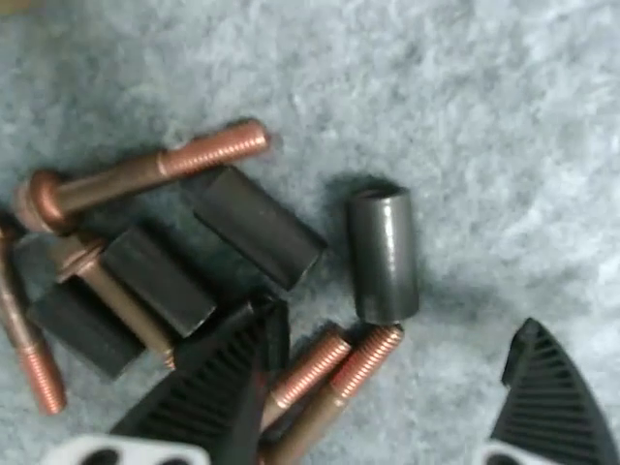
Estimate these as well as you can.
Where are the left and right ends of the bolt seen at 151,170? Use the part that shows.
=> 17,217 and 266,131
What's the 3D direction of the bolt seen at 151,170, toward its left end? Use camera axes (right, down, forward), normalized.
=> x=-0.94, y=0.28, z=0.19
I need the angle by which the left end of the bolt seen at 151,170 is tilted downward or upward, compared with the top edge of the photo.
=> downward by 19 deg
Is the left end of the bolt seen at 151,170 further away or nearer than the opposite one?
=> further away
